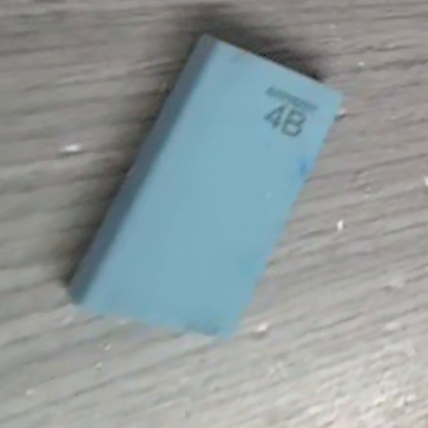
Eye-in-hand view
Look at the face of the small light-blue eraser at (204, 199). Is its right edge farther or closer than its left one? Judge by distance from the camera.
farther
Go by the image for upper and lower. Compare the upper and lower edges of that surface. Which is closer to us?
upper
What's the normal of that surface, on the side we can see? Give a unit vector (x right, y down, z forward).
x=0.32, y=0.26, z=-0.91
